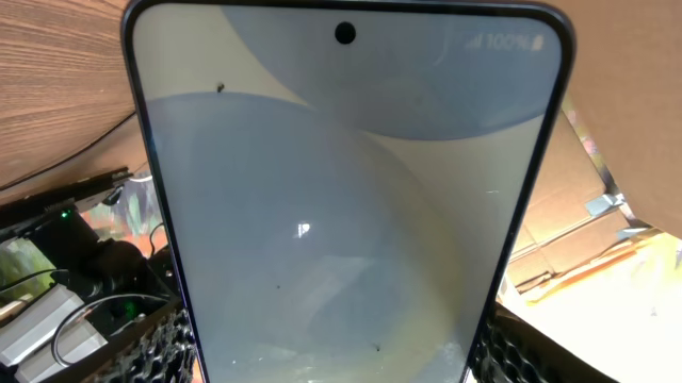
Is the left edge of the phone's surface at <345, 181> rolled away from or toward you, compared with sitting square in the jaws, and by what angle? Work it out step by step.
Normal (right, down, forward): (-0.03, 0.43, -0.90)
Line between the fingertips: (1.00, 0.01, 0.00)
Result: 1° away from me
